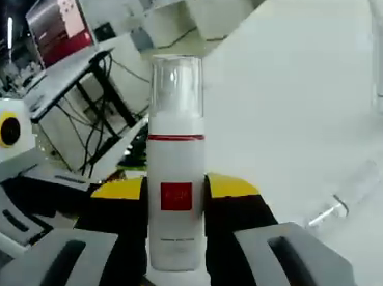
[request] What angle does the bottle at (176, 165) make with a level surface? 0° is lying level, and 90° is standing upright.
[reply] 48 degrees.
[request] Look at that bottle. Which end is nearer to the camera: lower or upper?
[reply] Upper.
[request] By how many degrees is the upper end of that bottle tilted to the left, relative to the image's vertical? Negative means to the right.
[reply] 0
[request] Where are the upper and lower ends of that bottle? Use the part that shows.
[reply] (176, 56) and (176, 271)
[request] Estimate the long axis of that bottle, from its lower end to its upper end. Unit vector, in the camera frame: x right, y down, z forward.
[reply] x=0.00, y=-1.00, z=-0.10
